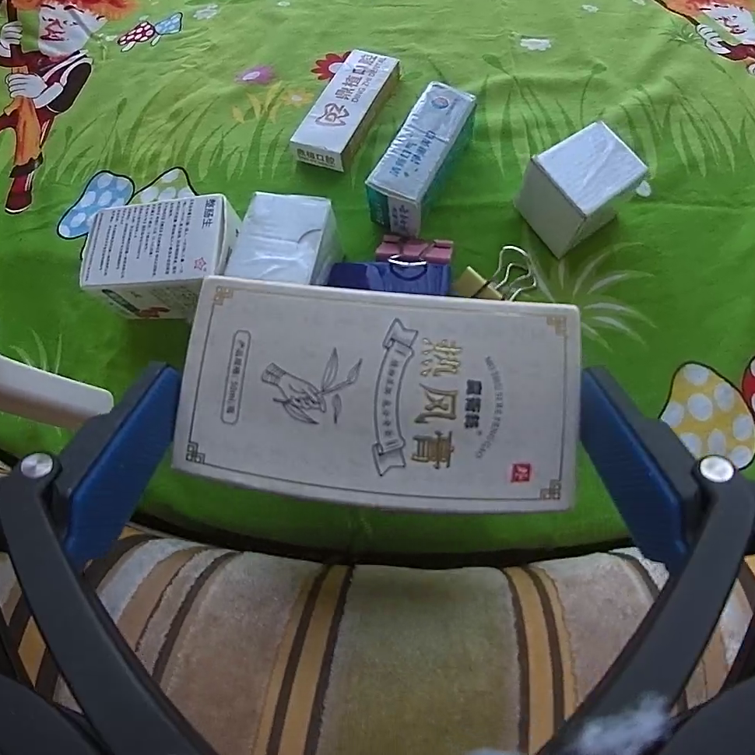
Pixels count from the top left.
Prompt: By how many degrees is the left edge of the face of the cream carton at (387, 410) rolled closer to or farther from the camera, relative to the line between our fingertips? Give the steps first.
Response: Normal (right, down, forward): x=-0.05, y=-0.16, z=-0.99
Line between the fingertips: x=1.00, y=0.00, z=0.00
Result: 3 deg farther

